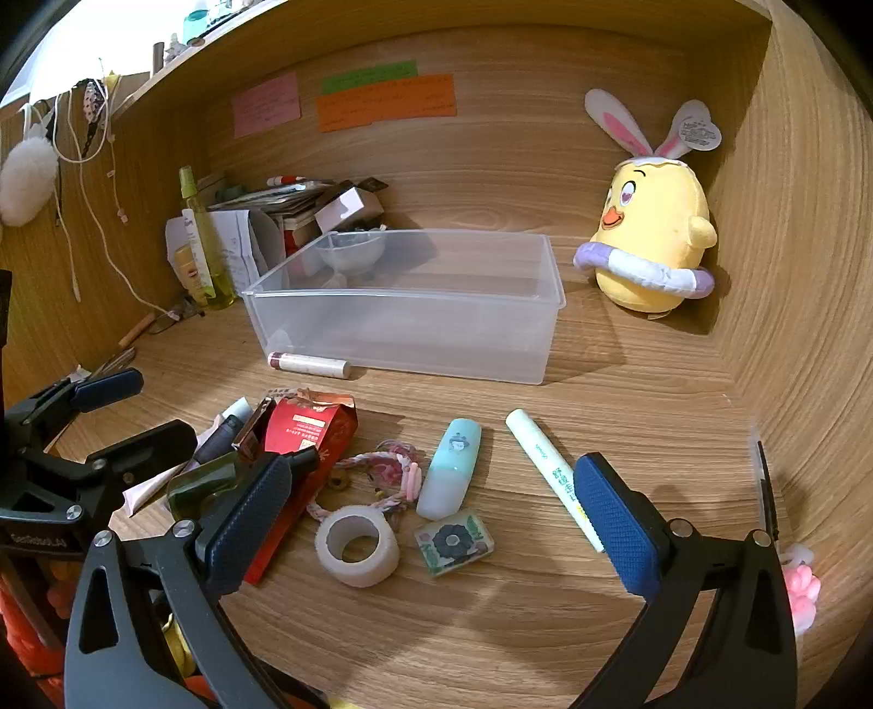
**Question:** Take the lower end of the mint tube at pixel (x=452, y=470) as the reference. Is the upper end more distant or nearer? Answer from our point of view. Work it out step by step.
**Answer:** Ends: upper (x=469, y=419); lower (x=433, y=521)
Axis, lower to upper (right, down, forward): x=0.30, y=-0.59, z=0.75
Result: More distant

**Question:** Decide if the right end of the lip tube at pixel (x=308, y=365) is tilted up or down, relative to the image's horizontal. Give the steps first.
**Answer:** Ends: right (x=349, y=370); left (x=267, y=359)
Result: Down

